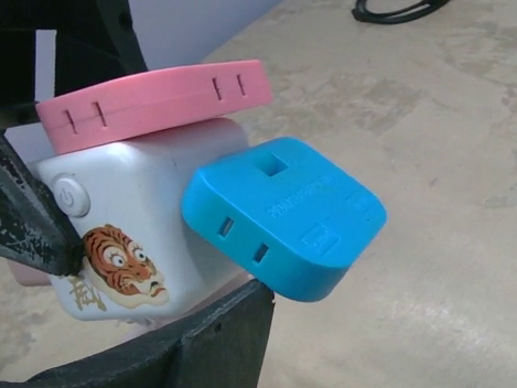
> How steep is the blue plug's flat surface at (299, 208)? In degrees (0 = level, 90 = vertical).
42 degrees.
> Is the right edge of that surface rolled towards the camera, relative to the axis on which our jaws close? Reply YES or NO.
NO
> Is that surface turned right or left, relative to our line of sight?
Right.
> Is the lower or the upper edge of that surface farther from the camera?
Upper.
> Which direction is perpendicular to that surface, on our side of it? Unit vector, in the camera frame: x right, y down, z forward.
x=0.28, y=-0.76, z=-0.59
